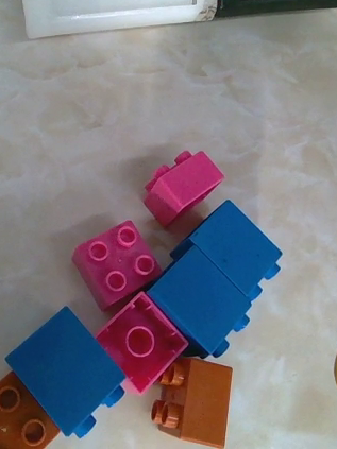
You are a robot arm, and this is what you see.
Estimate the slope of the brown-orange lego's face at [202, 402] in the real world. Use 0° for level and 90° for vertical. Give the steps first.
Normal (right, down, forward): [0.28, -0.33, -0.90]
Up: [0.30, -0.33, -0.90]
Result: 1 deg
